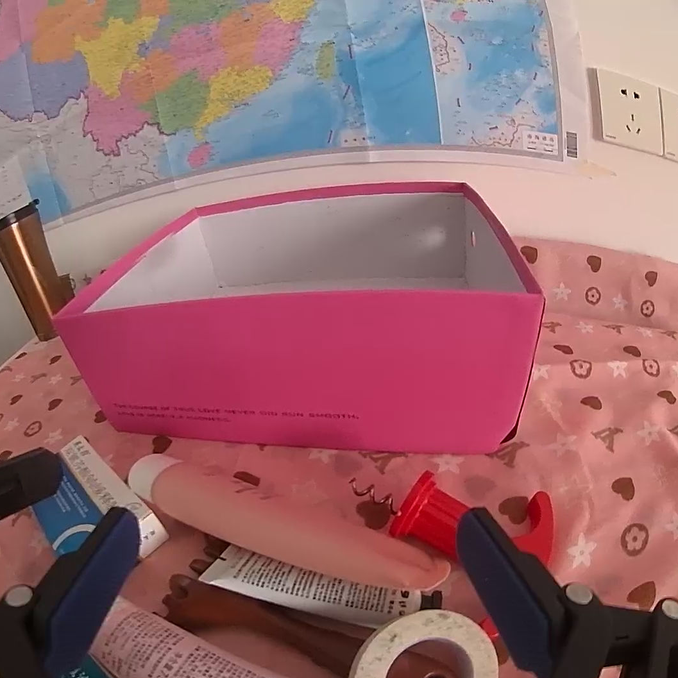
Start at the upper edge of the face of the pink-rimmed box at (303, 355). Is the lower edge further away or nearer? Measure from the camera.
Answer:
further away
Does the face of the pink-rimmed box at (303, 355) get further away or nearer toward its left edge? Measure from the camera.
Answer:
further away
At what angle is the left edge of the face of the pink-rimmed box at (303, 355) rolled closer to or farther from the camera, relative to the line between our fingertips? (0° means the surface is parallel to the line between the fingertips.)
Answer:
14 deg farther
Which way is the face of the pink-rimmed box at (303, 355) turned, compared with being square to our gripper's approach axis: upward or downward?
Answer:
down
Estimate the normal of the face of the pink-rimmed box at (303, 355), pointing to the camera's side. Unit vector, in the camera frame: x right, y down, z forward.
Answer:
(-0.15, 0.56, -0.82)
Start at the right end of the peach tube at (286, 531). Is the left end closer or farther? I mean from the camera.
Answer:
farther
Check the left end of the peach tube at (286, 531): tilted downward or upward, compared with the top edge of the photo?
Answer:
up
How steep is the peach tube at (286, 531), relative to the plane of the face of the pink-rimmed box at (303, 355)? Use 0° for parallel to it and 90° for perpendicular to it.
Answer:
13 deg
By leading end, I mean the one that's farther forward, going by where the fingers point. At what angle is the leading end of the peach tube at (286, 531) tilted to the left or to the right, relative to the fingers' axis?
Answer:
62 deg left
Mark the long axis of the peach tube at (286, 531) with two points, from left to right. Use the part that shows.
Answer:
(132, 467) and (446, 580)
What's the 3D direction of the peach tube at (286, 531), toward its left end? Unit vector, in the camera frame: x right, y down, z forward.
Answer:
(-0.92, -0.12, 0.36)
